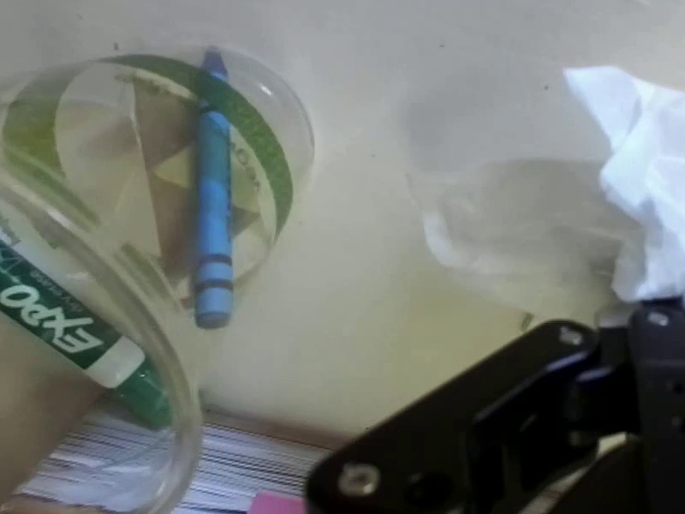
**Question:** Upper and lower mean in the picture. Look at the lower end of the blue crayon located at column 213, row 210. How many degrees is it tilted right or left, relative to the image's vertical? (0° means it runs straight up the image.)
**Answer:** 0 deg

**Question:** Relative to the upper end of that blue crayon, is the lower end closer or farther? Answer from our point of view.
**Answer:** closer

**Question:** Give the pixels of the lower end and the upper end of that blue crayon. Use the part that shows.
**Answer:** column 214, row 328 and column 212, row 93

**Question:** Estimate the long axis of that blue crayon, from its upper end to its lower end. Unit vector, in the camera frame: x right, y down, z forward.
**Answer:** [0.10, 0.89, -0.43]

